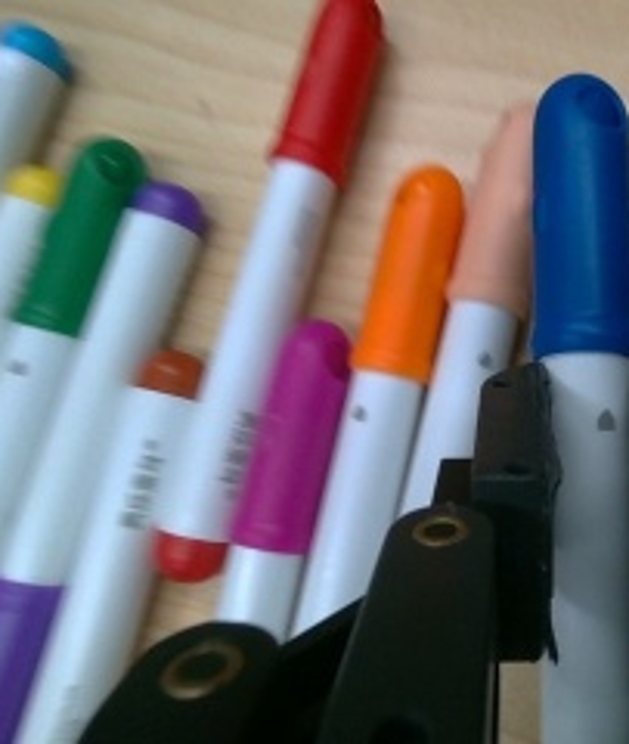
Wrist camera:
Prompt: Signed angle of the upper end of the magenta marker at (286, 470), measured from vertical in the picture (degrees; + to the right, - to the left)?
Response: 13

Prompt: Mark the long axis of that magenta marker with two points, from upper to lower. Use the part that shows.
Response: (322, 322) and (247, 633)

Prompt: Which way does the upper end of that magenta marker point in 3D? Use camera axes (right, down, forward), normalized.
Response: (0.22, -0.97, 0.10)

